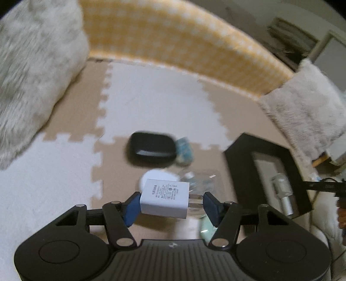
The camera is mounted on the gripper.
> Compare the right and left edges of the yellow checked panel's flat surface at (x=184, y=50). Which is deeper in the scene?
right
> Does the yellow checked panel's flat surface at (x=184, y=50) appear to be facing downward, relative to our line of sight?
yep
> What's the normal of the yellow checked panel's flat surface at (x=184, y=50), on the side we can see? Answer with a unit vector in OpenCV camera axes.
(0.07, 0.92, -0.38)
